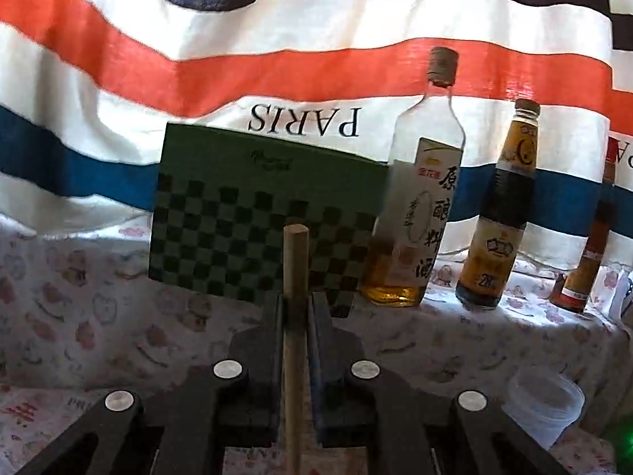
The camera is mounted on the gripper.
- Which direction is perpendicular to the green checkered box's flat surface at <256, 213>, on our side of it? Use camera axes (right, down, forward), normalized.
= x=0.07, y=0.30, z=-0.95
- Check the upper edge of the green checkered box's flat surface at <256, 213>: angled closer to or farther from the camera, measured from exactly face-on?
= Closer to the camera.
